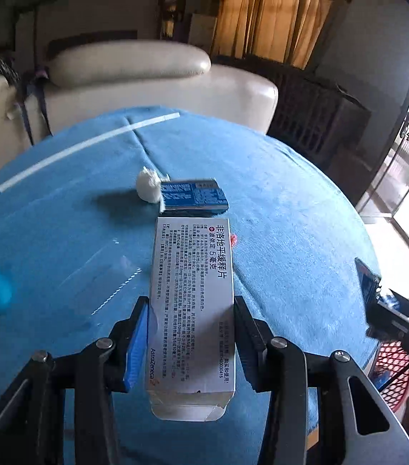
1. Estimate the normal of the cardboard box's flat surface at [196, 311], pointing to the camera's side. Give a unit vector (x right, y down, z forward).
(0.05, -0.53, -0.85)
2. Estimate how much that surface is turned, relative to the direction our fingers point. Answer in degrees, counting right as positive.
-2
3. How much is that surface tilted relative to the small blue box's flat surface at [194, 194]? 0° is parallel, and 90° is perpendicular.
8 deg
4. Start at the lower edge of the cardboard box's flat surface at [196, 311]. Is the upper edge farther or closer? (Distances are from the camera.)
farther
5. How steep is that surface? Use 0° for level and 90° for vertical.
13 deg
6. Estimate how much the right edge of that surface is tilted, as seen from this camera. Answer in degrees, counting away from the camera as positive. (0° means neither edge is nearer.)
1
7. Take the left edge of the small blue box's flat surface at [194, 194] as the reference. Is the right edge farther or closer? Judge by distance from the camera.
farther
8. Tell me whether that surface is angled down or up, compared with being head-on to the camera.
up
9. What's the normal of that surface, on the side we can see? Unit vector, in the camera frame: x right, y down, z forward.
(0.19, -0.50, -0.84)
